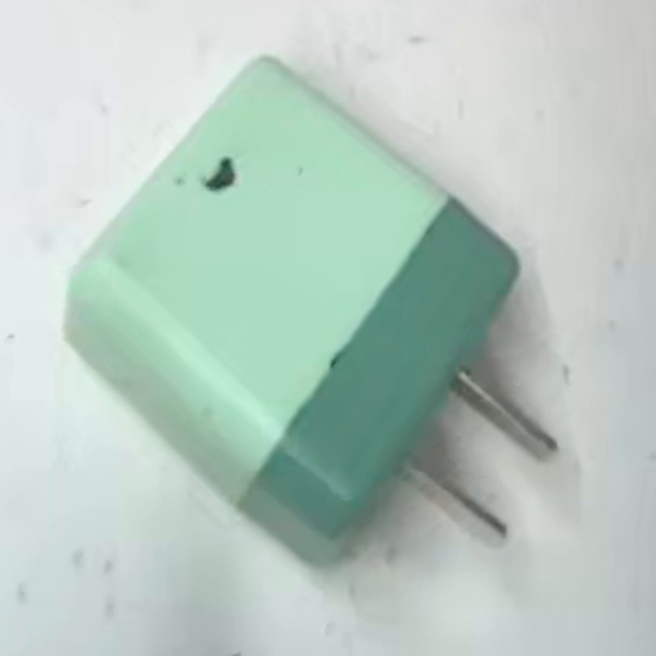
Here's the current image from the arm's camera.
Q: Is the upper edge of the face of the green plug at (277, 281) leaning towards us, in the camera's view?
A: no
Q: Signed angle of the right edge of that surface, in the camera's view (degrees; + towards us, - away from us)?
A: -2
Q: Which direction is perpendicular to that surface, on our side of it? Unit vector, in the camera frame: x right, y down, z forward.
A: [0.06, -0.37, -0.93]
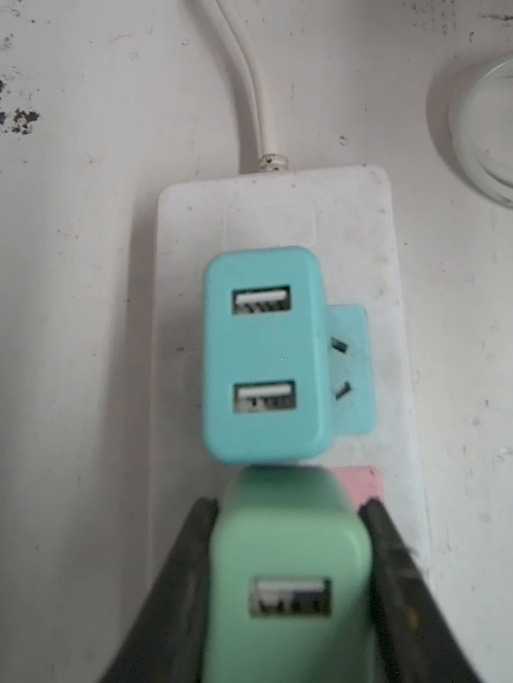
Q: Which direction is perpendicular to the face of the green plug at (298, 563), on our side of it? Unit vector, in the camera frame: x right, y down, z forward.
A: [-0.04, 0.04, -1.00]
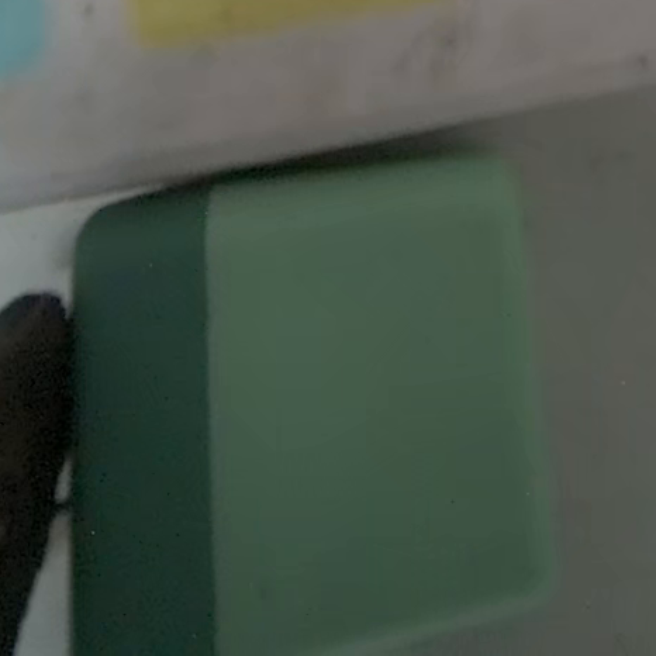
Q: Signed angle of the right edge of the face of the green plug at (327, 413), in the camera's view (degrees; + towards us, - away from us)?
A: 1
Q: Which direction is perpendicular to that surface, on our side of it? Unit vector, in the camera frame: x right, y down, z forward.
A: [-0.01, 0.12, -0.99]
